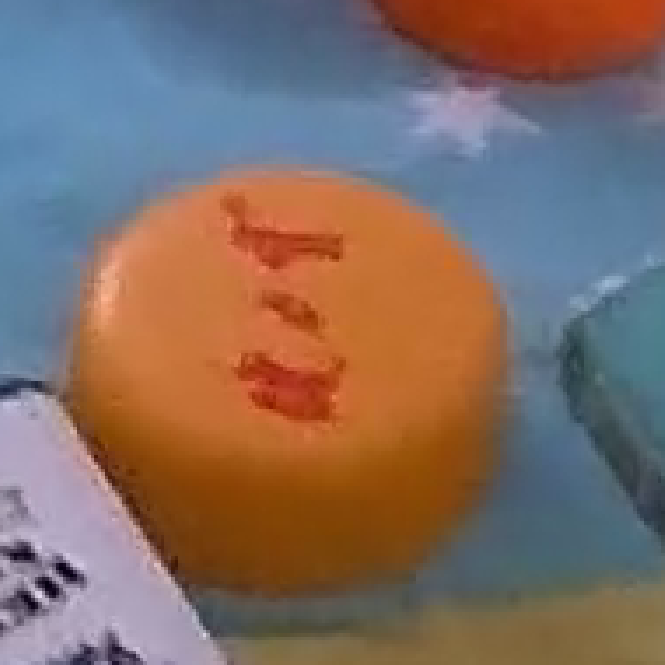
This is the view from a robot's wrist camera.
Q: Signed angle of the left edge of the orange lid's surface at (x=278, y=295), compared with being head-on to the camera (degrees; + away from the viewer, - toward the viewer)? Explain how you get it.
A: Normal (right, down, forward): (0.09, -0.64, -0.76)
Result: -5
